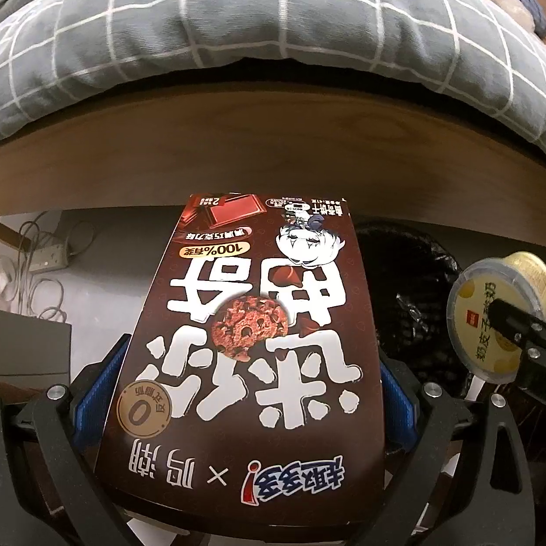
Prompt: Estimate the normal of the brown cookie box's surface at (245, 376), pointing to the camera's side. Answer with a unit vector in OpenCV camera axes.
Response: (0.01, -0.65, -0.76)

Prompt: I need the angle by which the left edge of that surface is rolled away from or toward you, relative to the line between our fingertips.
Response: away by 5 degrees

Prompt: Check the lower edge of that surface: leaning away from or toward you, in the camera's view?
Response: toward

